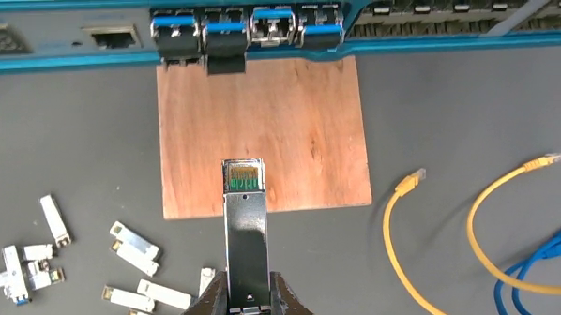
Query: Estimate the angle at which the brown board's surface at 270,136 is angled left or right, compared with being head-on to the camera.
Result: right by 5 degrees
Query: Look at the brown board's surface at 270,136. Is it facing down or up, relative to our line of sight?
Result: up
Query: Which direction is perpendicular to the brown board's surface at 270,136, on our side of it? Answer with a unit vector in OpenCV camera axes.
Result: (0.11, -0.28, -0.95)
